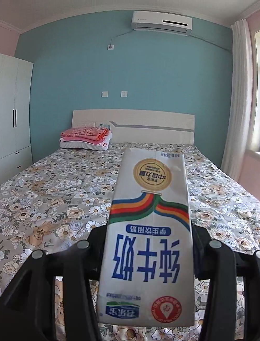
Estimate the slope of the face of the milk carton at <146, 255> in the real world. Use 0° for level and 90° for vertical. 28°
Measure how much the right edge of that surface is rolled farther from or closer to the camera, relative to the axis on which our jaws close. 6° farther from the camera
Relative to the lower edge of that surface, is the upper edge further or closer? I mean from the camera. further
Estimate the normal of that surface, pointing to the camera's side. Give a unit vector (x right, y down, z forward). (0.03, -0.67, -0.74)
